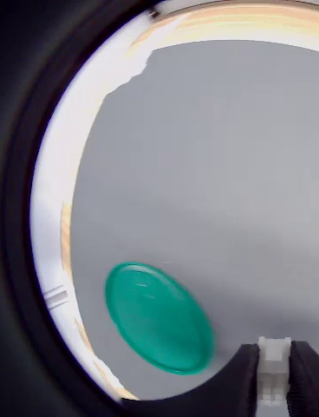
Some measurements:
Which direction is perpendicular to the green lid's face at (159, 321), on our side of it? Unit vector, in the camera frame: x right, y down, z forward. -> (-0.48, -0.03, -0.88)
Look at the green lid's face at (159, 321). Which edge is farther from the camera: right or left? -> Left.
